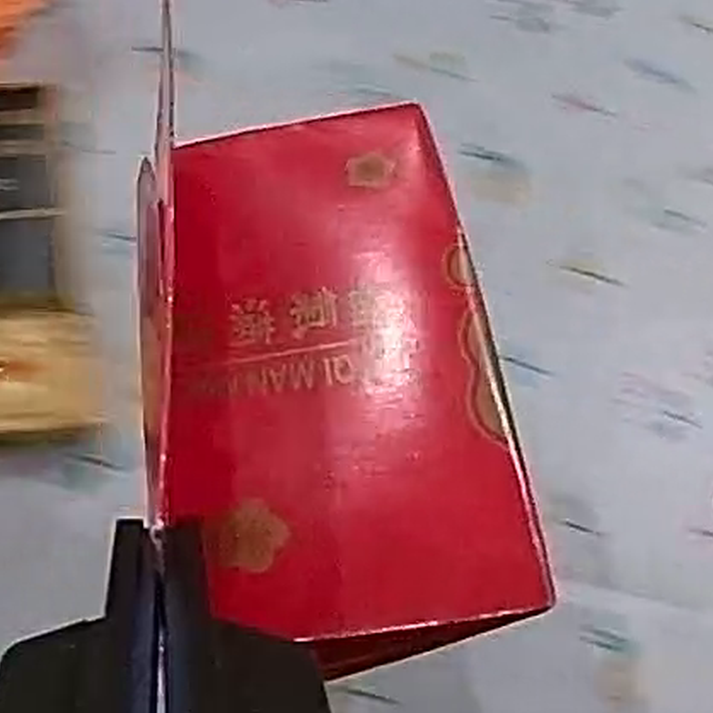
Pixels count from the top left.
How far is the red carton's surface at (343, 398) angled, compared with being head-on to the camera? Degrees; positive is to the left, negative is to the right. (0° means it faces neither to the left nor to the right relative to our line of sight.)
5
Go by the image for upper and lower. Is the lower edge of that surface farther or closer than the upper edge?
closer
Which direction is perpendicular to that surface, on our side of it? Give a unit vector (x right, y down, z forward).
[-0.08, -0.48, -0.87]
